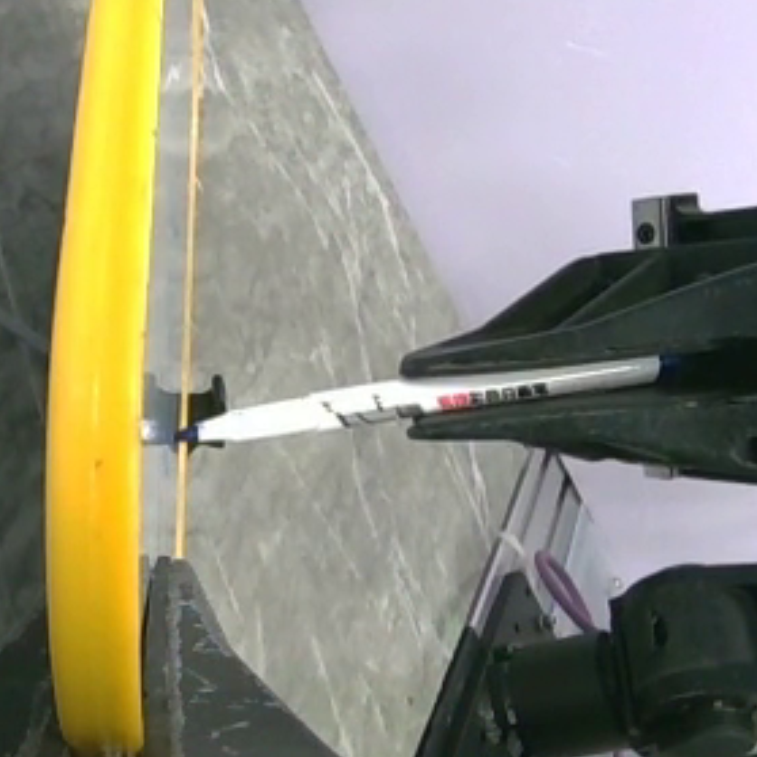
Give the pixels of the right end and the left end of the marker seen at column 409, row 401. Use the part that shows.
column 664, row 367 and column 176, row 432
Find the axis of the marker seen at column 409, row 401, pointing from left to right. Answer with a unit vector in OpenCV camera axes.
(0.95, -0.12, 0.28)
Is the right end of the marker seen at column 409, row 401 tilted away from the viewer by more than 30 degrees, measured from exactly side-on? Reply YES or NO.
NO
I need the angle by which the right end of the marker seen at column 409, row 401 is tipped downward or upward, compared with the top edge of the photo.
8 degrees upward
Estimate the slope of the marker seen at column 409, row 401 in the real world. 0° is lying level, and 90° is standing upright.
48 degrees
